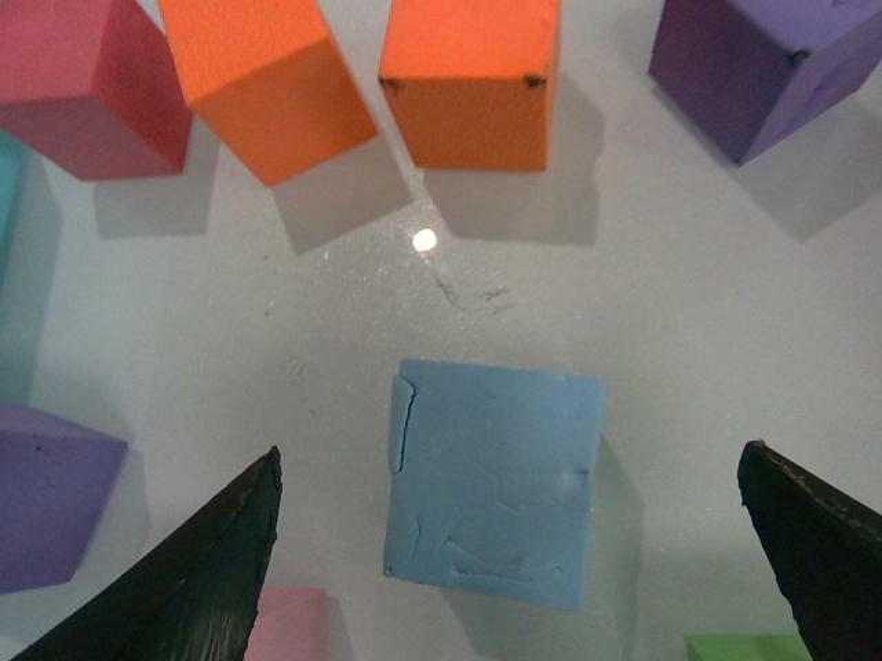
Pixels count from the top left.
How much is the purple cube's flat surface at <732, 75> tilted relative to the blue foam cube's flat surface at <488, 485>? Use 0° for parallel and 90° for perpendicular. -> 88 degrees
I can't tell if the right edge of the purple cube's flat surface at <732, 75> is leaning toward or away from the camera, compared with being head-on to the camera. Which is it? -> toward the camera
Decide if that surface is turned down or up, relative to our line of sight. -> down
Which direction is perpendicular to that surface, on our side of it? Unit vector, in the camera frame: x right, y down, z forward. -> x=-0.83, y=0.55, z=-0.03
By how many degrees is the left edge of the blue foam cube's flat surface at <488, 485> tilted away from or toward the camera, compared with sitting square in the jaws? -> away from the camera by 11 degrees
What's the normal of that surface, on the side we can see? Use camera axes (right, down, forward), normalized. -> x=-0.18, y=-0.26, z=-0.95
